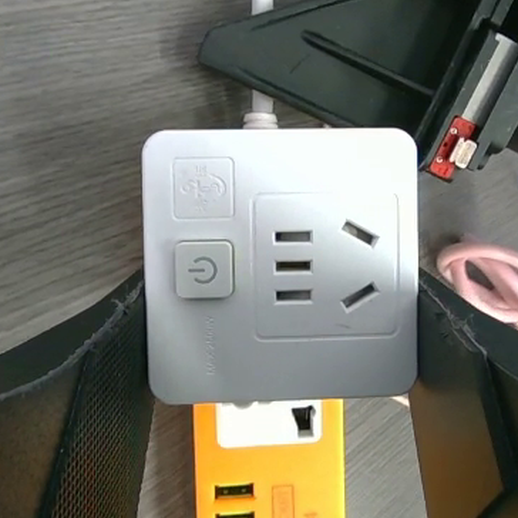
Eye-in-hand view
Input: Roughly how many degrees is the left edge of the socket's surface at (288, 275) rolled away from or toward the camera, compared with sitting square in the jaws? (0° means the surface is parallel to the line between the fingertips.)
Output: 3 degrees toward.
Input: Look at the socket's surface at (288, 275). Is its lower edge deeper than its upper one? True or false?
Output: True.
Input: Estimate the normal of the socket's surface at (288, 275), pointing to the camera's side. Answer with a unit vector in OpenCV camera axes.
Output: (-0.01, 0.13, -0.99)
